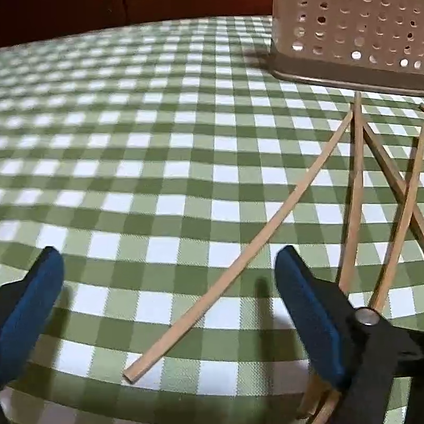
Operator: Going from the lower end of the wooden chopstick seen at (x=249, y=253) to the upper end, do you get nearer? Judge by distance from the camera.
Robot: No.
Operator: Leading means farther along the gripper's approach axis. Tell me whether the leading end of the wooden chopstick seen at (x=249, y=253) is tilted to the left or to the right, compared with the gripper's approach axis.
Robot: Right.
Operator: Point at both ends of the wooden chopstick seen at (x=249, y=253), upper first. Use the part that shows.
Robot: (x=353, y=111) and (x=126, y=379)
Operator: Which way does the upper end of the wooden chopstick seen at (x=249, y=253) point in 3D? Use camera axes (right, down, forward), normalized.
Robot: [0.61, -0.59, 0.53]
